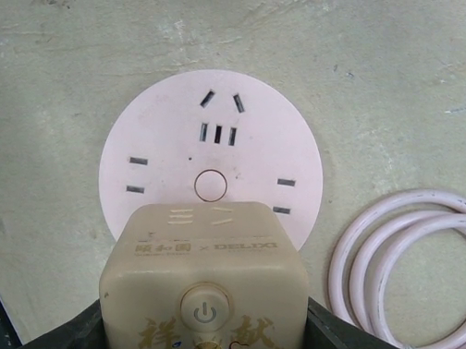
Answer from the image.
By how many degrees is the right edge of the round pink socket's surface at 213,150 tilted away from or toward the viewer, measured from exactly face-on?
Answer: 0°.
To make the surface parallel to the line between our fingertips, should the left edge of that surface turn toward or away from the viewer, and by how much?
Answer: 0°.
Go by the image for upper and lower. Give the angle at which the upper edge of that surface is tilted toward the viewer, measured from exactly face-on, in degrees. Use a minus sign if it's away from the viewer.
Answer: 0
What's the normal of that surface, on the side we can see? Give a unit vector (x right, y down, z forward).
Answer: x=0.05, y=0.05, z=-1.00
